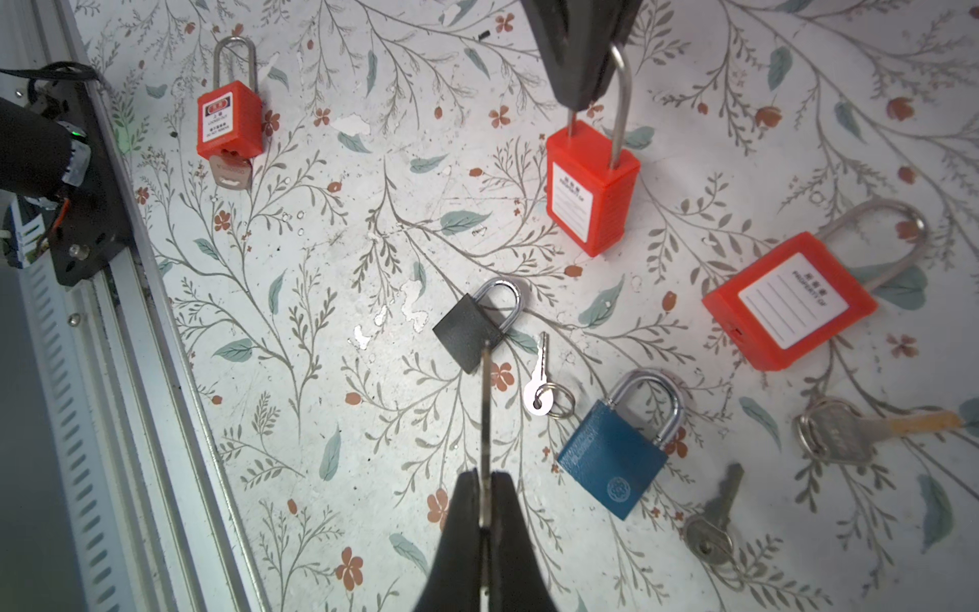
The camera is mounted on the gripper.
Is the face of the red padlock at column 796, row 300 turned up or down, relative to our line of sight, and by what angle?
10 degrees up

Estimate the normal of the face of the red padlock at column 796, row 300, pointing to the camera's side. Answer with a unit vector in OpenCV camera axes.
(-0.24, -0.14, -0.96)

